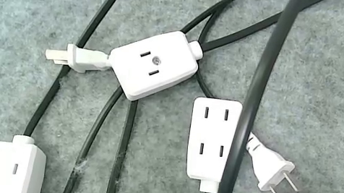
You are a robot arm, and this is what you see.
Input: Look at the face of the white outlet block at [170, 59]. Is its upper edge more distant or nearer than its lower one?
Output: more distant
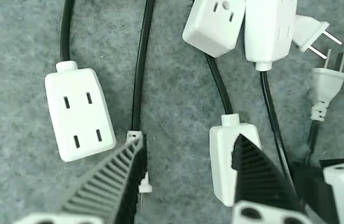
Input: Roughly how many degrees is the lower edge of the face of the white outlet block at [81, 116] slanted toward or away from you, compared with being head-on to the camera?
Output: toward me by 6°
